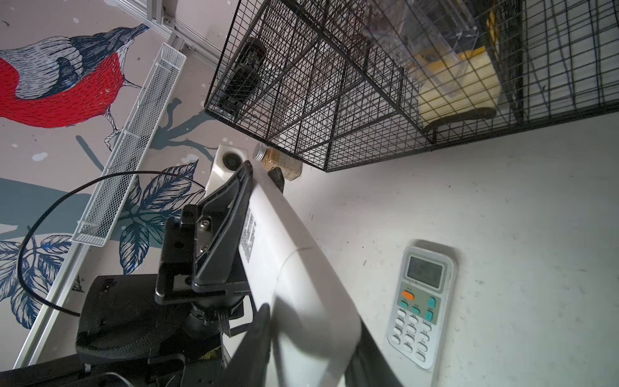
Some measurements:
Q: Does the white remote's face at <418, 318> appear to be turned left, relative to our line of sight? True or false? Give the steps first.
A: Normal (right, down, forward): (-0.78, -0.31, -0.55)
Result: True
